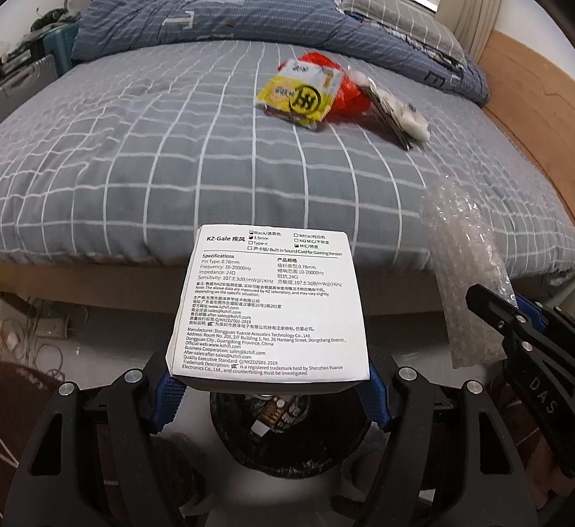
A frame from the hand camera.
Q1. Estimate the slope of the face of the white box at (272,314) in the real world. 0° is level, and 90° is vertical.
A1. 5 deg

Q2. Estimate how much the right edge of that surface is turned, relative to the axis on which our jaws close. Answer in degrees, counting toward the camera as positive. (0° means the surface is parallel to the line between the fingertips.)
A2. -4

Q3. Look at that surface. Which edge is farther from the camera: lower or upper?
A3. Upper

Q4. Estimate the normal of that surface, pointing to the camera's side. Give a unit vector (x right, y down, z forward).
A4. x=0.13, y=-0.59, z=-0.80

